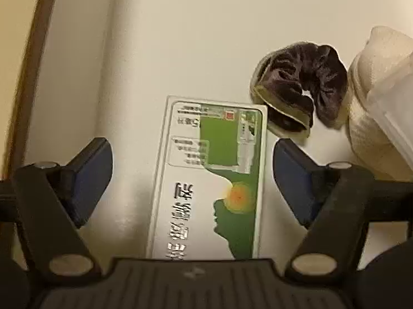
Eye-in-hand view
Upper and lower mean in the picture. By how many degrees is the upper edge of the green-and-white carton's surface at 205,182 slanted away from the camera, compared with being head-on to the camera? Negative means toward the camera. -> 10
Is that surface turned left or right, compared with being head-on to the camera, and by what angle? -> left by 2°
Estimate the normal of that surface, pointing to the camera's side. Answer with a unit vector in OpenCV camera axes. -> [-0.03, -0.24, -0.97]
